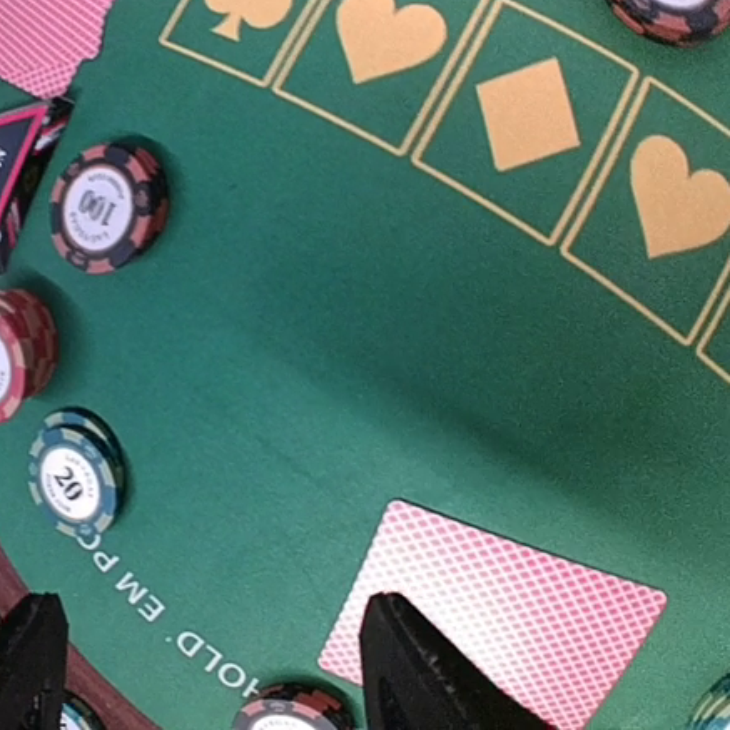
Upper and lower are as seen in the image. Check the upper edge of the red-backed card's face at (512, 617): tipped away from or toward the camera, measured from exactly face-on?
Toward the camera
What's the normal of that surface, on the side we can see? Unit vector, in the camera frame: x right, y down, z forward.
(-0.20, 0.11, -0.97)
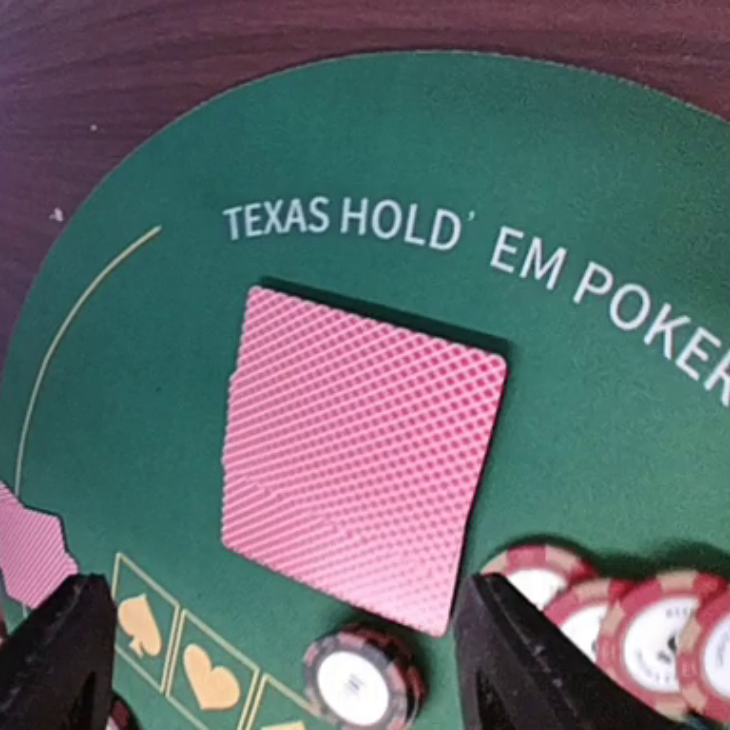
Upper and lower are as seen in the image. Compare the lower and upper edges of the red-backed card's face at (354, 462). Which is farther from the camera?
The lower edge
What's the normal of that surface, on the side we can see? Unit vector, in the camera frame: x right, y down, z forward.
(-0.53, 0.11, -0.84)
